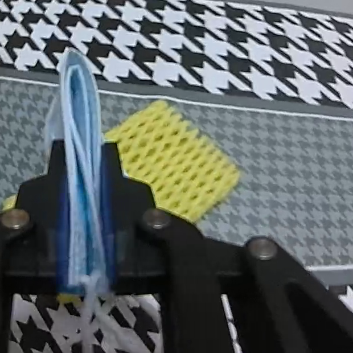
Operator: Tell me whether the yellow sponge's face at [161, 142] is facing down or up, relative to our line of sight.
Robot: Up.
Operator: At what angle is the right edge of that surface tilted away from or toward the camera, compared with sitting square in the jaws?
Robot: 5° toward.
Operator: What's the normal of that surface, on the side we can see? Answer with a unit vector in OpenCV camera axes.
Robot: (0.14, -0.38, -0.92)
